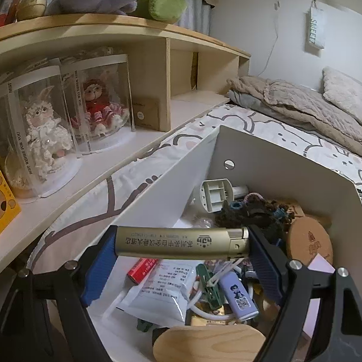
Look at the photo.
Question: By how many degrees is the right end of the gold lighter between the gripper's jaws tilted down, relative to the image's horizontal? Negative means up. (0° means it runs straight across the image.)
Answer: 2

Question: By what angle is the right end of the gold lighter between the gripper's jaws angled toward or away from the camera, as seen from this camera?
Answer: toward by 3°

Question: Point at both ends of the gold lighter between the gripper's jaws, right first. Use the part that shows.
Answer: (x=249, y=243) and (x=115, y=239)

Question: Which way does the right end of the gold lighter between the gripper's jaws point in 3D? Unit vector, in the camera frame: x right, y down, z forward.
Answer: x=1.00, y=0.01, z=-0.06

